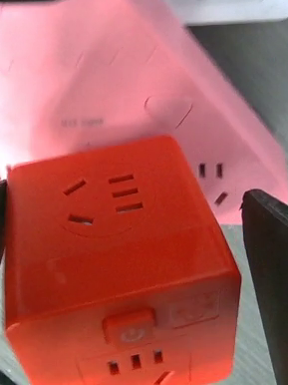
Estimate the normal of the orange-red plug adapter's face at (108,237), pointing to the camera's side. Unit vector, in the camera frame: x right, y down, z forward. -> (-0.07, -0.68, -0.73)
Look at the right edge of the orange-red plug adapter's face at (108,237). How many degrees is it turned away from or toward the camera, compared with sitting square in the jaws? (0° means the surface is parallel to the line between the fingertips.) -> 5 deg toward.
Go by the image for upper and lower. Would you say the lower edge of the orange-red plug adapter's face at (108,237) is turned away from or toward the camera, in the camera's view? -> Toward.
